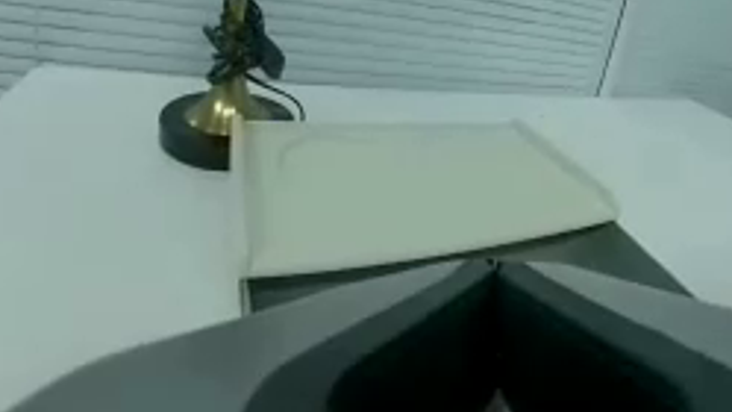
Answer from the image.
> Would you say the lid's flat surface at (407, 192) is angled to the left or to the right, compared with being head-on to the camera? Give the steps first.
Normal (right, down, forward): (0.12, -0.78, -0.61)
Result: right
